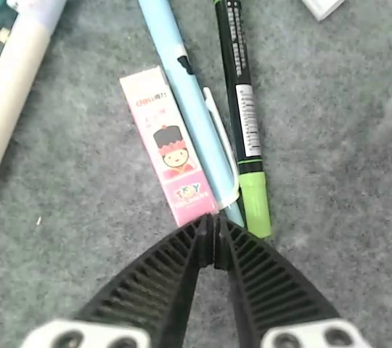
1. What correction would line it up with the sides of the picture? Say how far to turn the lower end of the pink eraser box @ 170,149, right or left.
Turn it left by 22°
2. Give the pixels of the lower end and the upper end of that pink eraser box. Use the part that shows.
198,220 and 138,72
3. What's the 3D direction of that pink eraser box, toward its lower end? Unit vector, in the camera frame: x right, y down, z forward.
(0.37, 0.93, -0.06)
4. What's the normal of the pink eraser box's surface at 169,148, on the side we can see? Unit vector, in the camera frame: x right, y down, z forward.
(0.00, -0.06, -1.00)
